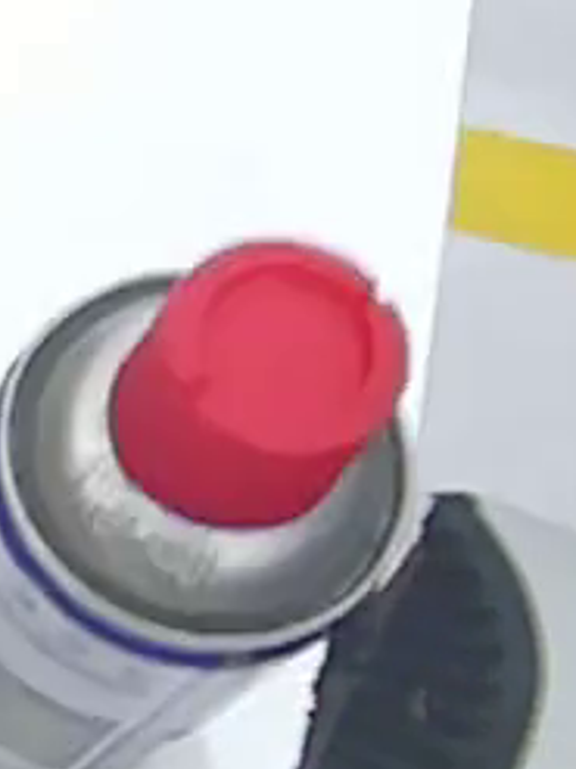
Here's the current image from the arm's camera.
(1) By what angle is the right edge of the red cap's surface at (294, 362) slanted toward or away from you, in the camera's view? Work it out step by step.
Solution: Normal (right, down, forward): [0.21, -0.36, -0.91]
Result: away by 13 degrees
